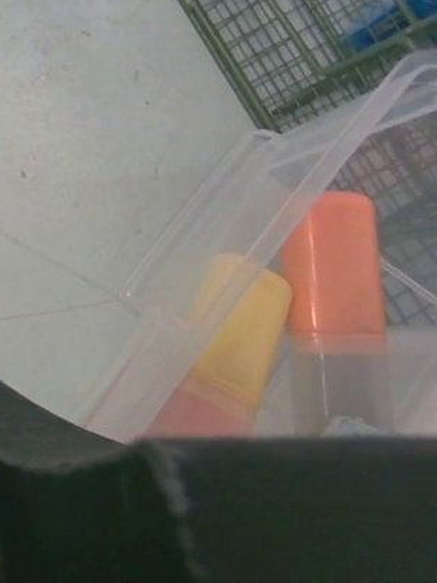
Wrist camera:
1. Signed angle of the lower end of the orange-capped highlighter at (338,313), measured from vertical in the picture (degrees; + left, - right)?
-3
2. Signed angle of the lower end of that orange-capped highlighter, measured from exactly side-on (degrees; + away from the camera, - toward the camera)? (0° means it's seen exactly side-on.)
-4
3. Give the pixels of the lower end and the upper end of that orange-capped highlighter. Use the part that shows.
(346,439) and (331,192)
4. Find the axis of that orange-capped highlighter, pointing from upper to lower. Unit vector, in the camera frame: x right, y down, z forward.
(0.01, 1.00, -0.09)
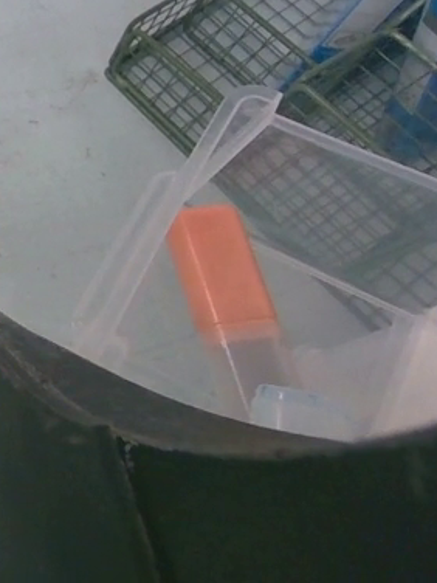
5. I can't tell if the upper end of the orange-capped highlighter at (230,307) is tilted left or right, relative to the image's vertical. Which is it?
Left
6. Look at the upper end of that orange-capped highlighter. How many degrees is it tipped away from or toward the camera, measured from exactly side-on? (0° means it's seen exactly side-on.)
Away by 13 deg
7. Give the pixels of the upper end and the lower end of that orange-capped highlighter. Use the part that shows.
(196,205) and (266,417)
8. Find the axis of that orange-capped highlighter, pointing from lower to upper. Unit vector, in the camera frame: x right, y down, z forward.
(-0.24, -0.94, 0.24)
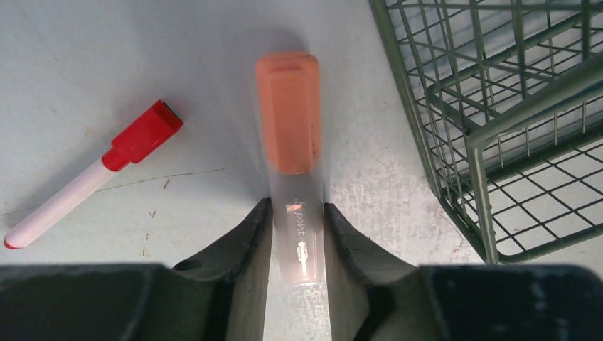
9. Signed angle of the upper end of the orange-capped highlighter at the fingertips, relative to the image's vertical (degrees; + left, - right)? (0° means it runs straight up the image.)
4
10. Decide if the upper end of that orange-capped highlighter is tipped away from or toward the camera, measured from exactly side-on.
Toward
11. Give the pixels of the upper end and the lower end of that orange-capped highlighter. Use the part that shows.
(286,52) and (301,285)
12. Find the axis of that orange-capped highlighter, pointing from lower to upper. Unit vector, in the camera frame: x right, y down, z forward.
(-0.04, -0.82, -0.57)
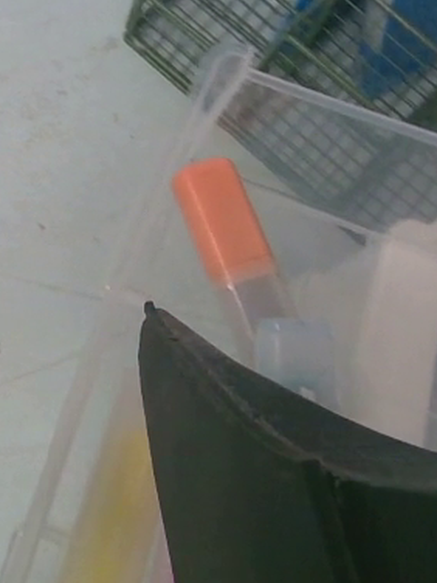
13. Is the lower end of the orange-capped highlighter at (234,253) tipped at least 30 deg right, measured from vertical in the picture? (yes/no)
No
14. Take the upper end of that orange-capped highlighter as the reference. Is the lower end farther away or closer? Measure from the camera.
Closer
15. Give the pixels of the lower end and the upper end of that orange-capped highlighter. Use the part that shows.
(272,349) and (197,161)
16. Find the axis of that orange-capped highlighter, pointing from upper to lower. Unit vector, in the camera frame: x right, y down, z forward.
(0.34, 0.93, -0.16)
